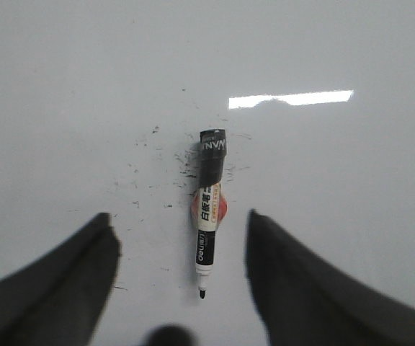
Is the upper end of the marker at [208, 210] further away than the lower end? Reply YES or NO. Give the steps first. Ends: upper [214, 128]; lower [202, 298]
Axis, lower to upper (right, down, forward): (0.07, -0.98, -0.17)
Result: NO
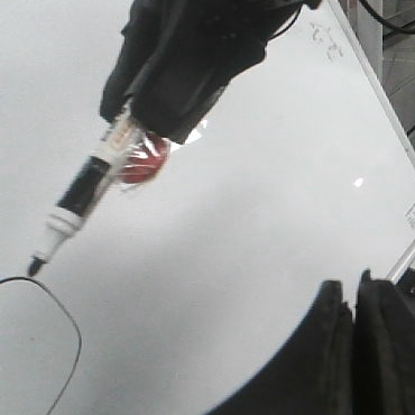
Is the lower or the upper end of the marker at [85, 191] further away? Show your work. Ends: lower [29, 276]; upper [136, 112]
Axis, upper to lower (right, down, forward): (-0.46, 0.86, -0.20)
Result: upper
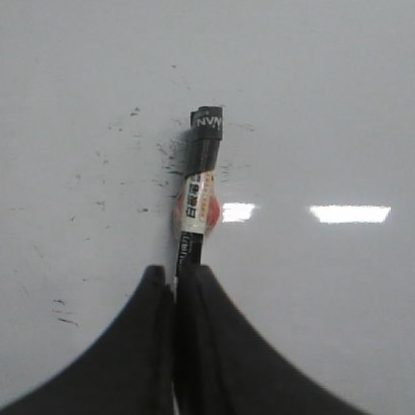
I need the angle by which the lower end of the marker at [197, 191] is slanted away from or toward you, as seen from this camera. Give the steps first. Ends: lower [185, 277]; upper [209, 106]
Axis, upper to lower (right, down, forward): (-0.14, 0.99, 0.04)
Result: 0°
